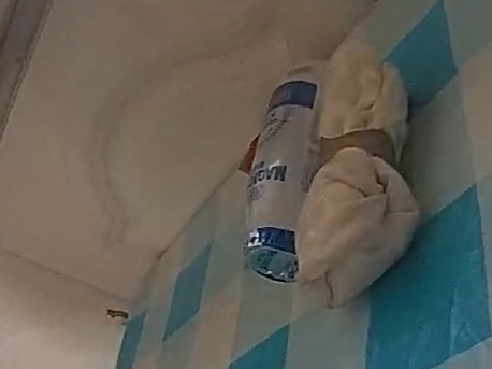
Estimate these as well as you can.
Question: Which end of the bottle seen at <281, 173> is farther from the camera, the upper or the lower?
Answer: the upper end

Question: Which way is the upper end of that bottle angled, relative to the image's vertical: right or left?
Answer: right

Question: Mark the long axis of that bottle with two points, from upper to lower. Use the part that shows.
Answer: <299, 66> and <262, 279>

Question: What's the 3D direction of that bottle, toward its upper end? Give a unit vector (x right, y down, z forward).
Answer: x=0.18, y=-0.90, z=0.40

